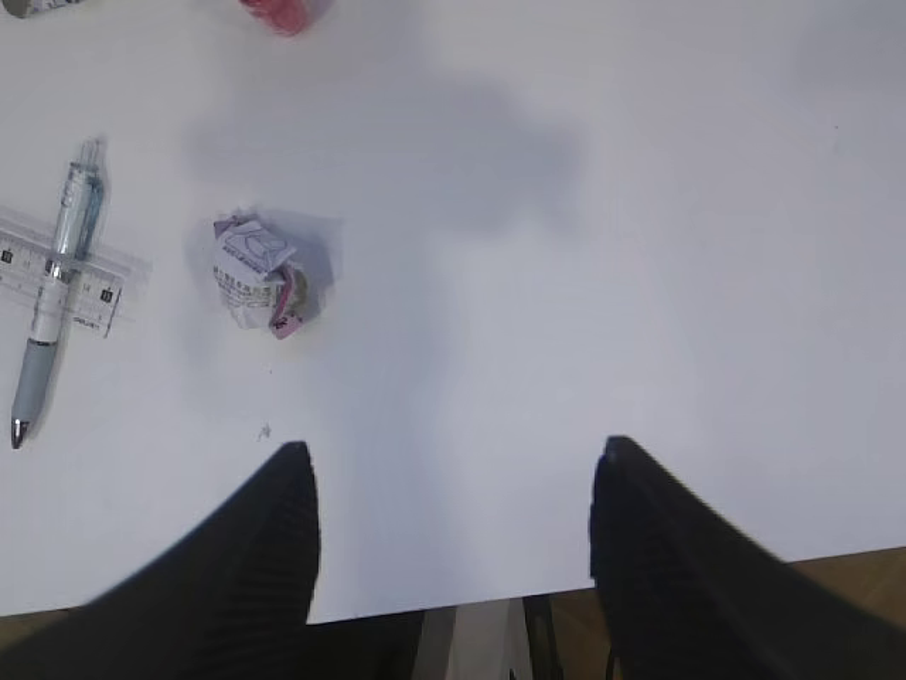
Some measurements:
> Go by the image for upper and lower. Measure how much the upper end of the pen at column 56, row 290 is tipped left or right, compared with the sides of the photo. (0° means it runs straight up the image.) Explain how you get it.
Ends: upper column 95, row 139; lower column 16, row 448
Result: 14 degrees right
